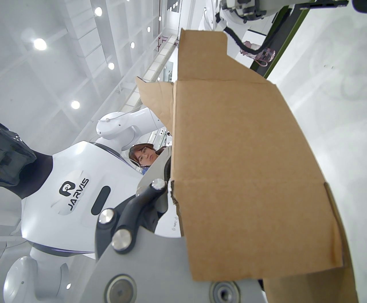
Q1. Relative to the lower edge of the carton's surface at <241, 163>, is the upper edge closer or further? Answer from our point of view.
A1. further

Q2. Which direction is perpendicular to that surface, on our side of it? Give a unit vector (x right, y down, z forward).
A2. [0.03, -0.47, -0.88]

